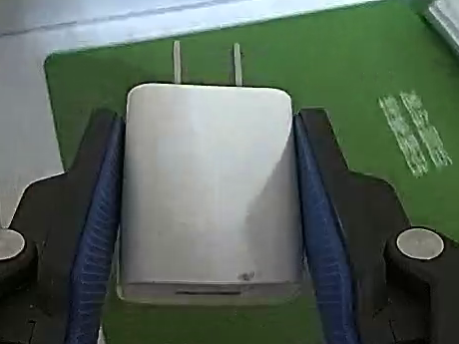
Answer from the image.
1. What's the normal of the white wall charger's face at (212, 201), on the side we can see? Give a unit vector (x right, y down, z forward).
x=0.12, y=-0.29, z=-0.95
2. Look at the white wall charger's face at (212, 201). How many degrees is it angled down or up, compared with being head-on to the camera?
Up by 14°
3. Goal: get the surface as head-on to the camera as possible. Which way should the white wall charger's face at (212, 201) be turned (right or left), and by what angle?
Turn it left by 6°
